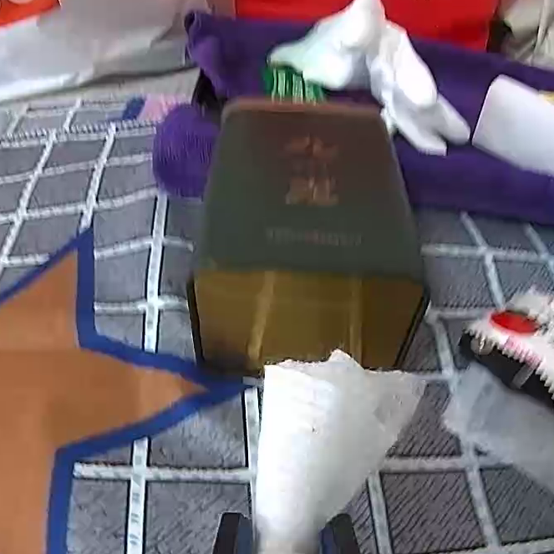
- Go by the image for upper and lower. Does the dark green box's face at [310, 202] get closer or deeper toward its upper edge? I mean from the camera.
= deeper
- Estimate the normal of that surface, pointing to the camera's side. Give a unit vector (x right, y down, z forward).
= [0.04, -0.69, -0.72]
